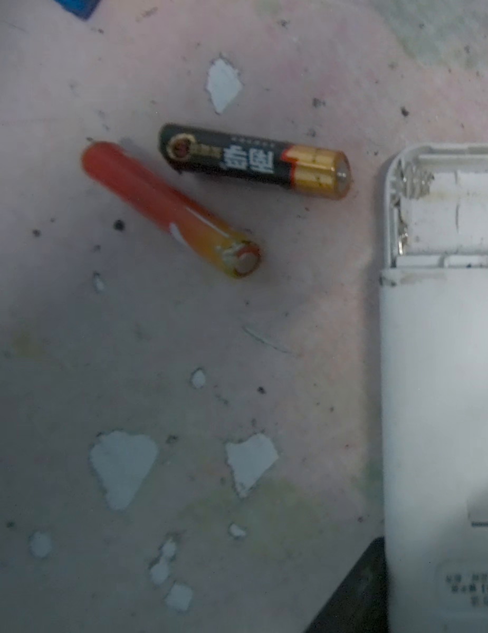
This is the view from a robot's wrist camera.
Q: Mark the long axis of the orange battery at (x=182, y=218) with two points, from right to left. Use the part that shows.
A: (x=254, y=269) and (x=85, y=150)
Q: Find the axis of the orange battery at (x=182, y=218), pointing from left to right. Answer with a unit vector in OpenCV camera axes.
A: (0.67, 0.54, -0.52)
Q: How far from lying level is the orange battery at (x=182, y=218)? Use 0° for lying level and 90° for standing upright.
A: 1 deg.
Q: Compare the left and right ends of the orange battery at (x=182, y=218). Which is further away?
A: The left end.
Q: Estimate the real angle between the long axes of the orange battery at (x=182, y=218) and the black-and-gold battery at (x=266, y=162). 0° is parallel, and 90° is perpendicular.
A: 23 deg.
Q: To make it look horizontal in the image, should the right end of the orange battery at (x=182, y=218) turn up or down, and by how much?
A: Turn it 35 deg up.
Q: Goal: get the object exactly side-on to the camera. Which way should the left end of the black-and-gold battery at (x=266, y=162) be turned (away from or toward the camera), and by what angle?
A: Turn it 35 deg toward the camera.
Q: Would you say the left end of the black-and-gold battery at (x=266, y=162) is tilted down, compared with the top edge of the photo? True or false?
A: False.
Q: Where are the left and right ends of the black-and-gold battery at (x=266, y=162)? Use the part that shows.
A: (x=158, y=142) and (x=351, y=178)
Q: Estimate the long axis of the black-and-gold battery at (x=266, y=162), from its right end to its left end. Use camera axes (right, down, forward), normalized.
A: (-0.81, -0.16, 0.57)
